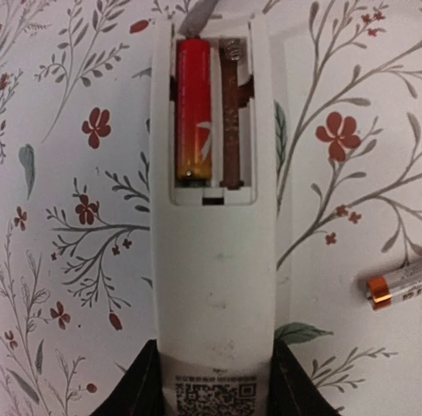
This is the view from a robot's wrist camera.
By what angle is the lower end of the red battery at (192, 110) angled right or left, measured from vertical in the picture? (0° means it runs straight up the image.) 1° right
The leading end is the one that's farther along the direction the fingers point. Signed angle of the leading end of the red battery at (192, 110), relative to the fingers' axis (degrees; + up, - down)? 66
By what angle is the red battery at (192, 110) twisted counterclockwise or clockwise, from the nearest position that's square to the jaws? 1° counterclockwise
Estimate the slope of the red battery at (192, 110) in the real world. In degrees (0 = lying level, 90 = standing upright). 0°
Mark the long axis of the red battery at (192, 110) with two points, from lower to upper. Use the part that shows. (193, 180) and (192, 39)
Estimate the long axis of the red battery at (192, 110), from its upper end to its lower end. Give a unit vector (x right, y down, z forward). [0.02, 1.00, 0.04]
